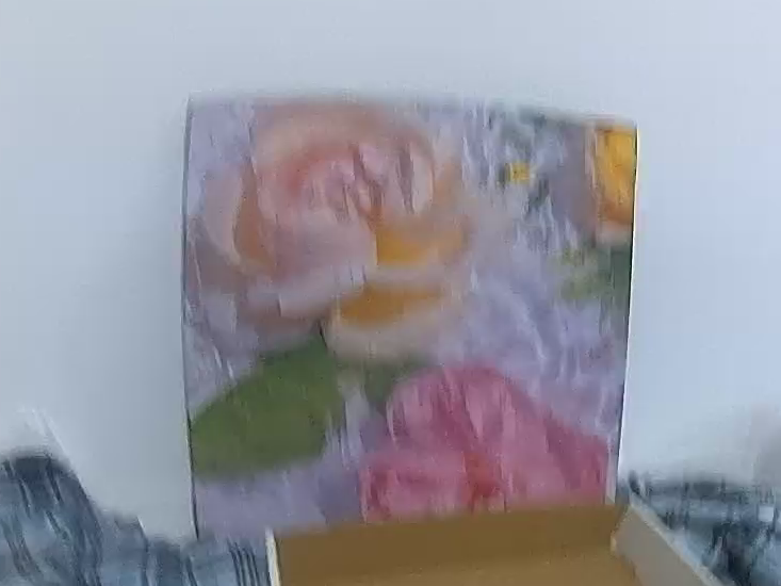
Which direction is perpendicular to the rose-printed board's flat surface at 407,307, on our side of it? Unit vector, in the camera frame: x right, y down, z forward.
[0.14, -0.03, -0.99]
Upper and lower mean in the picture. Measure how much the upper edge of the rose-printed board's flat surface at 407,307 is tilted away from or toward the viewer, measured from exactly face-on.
0°.
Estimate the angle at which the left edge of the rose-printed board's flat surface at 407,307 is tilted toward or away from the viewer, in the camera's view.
10° toward.
